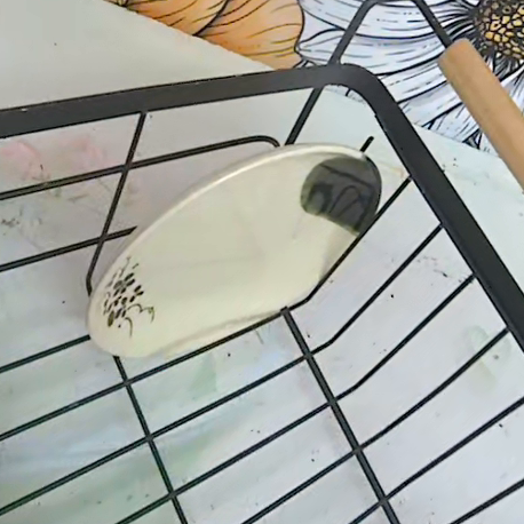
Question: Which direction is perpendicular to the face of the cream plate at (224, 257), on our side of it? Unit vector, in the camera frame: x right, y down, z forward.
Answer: [0.45, 0.79, -0.43]

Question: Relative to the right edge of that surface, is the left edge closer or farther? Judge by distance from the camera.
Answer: Closer

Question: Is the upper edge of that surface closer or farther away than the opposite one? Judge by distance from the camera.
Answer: Closer

